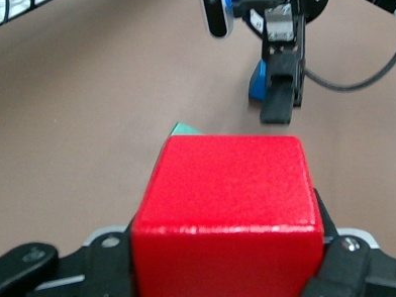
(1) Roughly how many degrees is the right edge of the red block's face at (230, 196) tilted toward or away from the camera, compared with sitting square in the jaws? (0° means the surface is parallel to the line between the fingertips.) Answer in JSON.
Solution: {"direction": "away", "degrees": 2}
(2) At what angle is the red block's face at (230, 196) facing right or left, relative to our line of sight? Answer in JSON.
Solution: {"direction": "left", "degrees": 2}
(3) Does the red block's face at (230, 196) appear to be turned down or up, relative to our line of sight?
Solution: up
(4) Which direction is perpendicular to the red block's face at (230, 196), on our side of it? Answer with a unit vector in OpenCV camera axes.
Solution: [-0.06, -0.84, -0.54]
